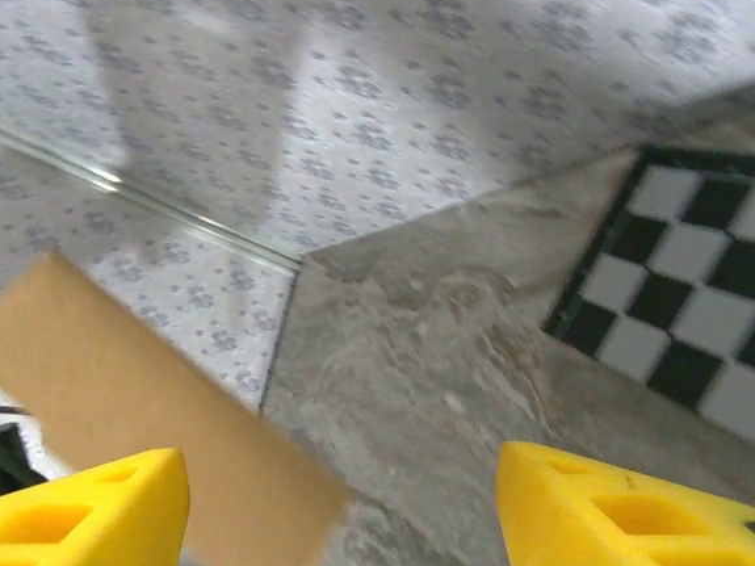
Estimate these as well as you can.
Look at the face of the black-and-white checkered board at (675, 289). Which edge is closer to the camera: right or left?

right

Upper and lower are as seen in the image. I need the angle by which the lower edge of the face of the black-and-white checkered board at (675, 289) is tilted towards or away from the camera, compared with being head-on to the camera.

21° towards

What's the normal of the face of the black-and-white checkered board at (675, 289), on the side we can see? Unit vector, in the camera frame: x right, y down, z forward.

(-0.76, -0.34, -0.56)

